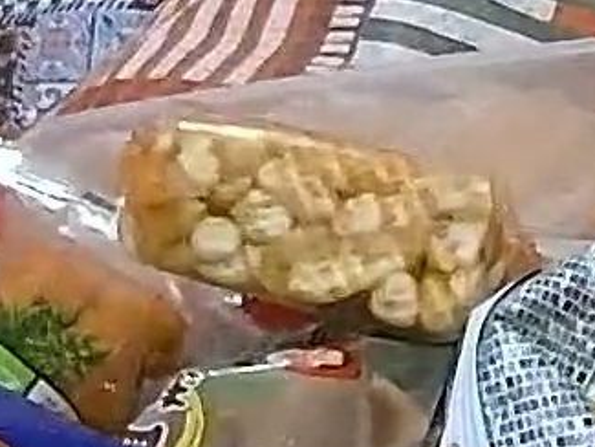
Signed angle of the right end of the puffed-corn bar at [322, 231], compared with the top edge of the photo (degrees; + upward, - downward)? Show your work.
Ends: right [535, 275]; left [111, 188]
Result: -12
